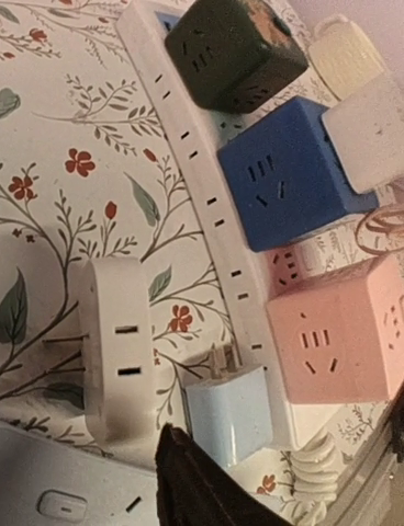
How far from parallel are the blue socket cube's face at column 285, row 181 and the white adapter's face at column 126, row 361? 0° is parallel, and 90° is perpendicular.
73 degrees

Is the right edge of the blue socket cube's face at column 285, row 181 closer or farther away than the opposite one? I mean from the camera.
closer

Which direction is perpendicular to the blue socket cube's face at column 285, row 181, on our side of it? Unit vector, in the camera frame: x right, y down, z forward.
[-0.67, 0.15, -0.73]

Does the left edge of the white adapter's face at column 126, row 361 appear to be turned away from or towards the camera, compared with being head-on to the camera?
towards the camera

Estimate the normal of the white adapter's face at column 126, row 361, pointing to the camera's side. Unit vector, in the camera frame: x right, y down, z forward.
[0.45, -0.24, -0.86]

